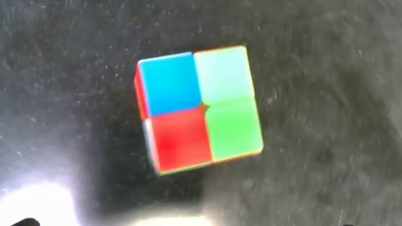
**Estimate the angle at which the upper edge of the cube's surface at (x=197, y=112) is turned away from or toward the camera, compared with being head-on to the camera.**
4 degrees away from the camera.

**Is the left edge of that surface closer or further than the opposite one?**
Closer.

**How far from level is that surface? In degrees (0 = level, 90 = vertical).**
1 degree.

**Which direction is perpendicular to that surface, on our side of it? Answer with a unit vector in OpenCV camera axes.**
[0.20, -0.06, -0.98]

